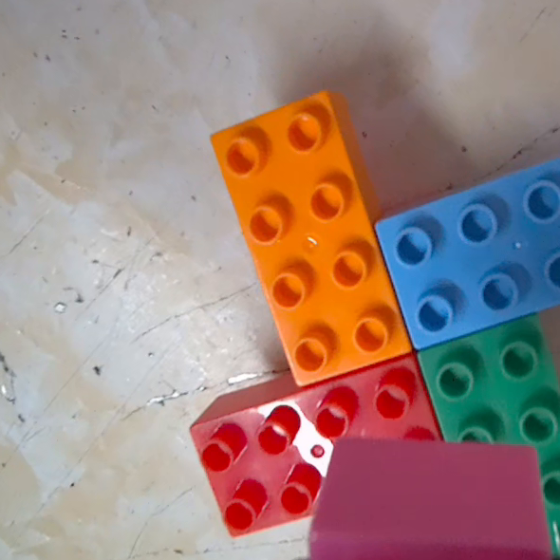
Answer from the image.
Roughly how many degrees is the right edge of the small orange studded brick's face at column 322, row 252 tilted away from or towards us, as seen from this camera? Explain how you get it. Normal (right, down, forward): (-0.30, 0.20, -0.93)
Result: 14° towards
